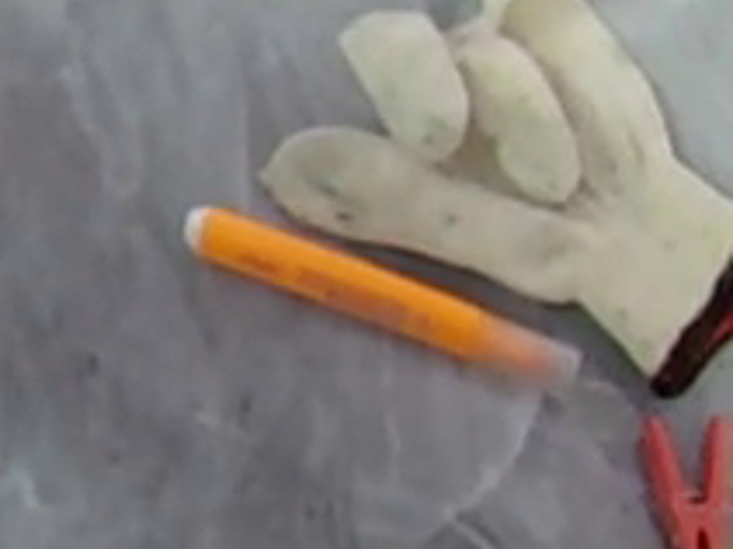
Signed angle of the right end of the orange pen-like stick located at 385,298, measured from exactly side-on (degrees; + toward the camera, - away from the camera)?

4

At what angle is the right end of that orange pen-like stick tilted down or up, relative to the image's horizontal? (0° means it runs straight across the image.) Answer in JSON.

{"direction": "down", "degrees": 21}

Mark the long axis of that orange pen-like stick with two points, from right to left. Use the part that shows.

575,376 and 186,227

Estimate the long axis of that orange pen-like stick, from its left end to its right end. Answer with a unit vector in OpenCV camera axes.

x=0.95, y=0.29, z=-0.09

